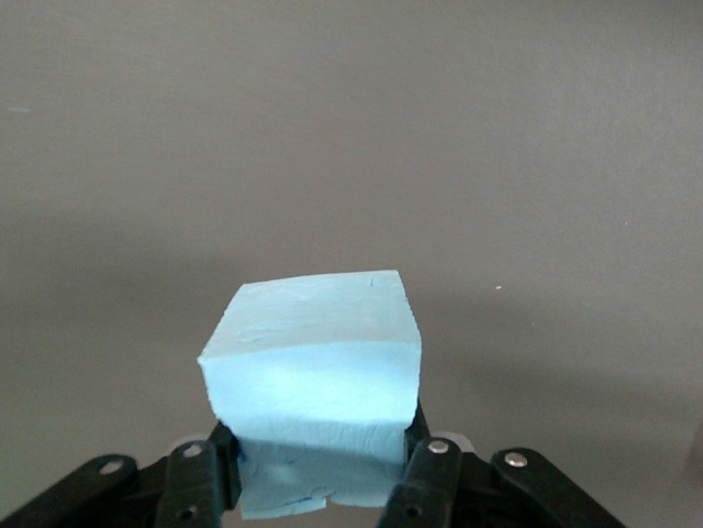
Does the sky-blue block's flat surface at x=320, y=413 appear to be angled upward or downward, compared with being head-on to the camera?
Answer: Down.
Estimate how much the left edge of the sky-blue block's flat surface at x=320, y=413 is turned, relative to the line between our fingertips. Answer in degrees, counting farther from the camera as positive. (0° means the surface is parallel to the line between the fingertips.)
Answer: 1
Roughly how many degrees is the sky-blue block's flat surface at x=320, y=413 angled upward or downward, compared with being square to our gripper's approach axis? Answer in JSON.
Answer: {"direction": "down", "degrees": 15}
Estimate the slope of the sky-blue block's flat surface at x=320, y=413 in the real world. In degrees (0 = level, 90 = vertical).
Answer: 6°.
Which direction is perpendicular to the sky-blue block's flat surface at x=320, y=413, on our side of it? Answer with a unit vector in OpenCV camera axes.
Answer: (-0.02, 0.33, -0.94)
